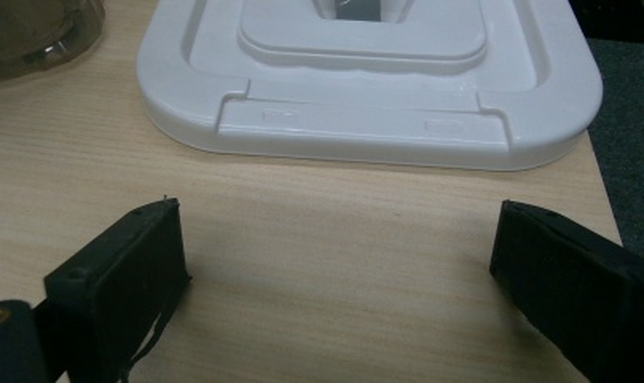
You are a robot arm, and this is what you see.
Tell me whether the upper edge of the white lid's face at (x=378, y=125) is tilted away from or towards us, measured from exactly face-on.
away
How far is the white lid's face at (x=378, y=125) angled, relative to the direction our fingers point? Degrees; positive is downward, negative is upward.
-46
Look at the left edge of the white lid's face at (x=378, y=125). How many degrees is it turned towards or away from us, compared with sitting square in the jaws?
2° away
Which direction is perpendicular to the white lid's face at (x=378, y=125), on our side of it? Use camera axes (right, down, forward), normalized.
x=0.02, y=-0.46, z=-0.89
